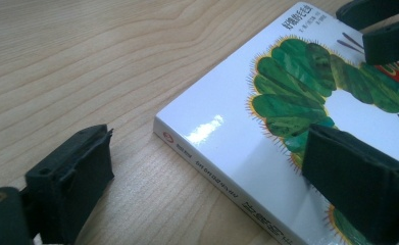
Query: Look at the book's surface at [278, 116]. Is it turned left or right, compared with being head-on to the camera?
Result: right
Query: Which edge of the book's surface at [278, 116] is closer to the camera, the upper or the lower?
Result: lower
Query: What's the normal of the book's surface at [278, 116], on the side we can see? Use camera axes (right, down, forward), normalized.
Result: x=0.24, y=-0.51, z=-0.83
